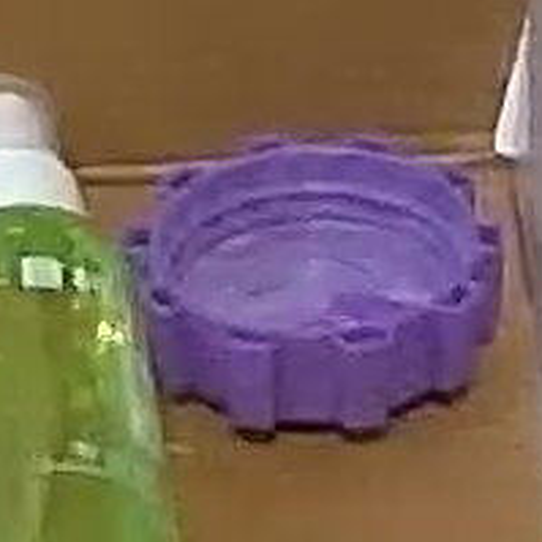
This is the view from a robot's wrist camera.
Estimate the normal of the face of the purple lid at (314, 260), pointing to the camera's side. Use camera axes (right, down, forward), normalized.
[-0.01, -0.79, -0.62]
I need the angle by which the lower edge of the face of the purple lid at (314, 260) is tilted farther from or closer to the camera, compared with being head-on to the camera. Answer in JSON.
{"direction": "closer", "degrees": 52}
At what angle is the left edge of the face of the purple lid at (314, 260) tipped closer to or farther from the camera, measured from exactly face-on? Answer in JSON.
{"direction": "none", "degrees": 0}
